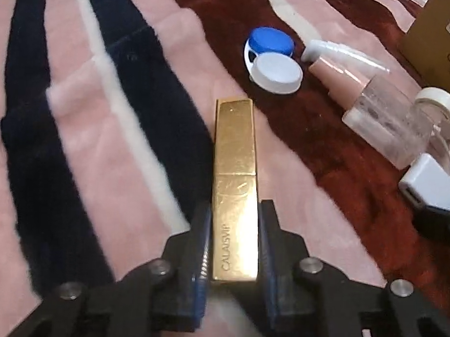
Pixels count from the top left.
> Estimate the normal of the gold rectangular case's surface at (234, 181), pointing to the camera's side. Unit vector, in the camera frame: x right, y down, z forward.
[-0.08, -0.52, -0.85]
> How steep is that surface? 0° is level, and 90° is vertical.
14°
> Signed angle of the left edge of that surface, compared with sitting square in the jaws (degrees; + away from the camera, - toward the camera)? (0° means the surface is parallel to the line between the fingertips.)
4
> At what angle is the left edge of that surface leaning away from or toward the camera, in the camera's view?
Away by 4°
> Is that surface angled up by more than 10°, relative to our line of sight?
Yes
